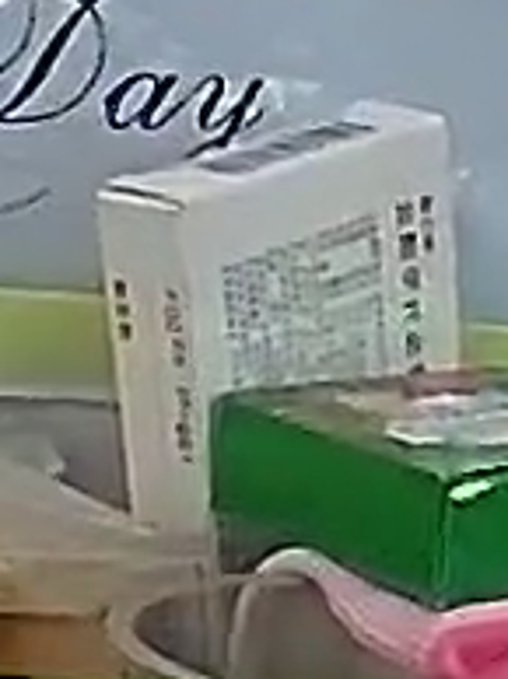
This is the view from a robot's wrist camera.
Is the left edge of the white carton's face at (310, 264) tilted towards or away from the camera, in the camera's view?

Towards the camera

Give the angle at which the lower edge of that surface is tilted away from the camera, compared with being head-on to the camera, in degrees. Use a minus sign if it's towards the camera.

7

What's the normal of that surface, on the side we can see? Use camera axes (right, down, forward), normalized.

x=0.72, y=0.11, z=-0.68

